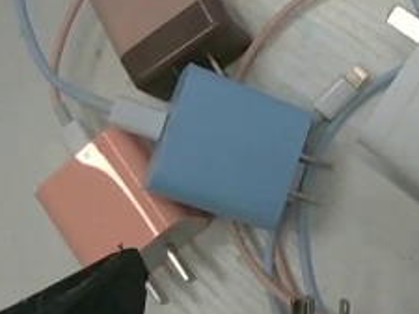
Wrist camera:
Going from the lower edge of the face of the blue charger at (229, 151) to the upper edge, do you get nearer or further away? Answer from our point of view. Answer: Further away.
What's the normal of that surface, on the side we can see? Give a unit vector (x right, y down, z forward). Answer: [0.07, -0.32, -0.95]
